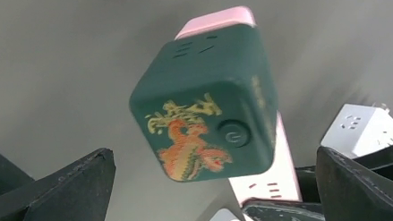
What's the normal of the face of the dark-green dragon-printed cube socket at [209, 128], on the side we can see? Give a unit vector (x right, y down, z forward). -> [-0.22, 0.56, -0.80]
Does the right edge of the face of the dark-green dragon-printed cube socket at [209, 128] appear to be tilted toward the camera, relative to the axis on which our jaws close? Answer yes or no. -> yes
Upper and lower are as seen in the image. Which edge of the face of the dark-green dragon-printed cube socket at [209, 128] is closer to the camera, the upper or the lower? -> upper
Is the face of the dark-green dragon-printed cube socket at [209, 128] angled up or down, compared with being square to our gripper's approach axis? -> up
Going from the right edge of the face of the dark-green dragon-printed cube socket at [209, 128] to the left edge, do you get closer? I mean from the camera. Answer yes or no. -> no
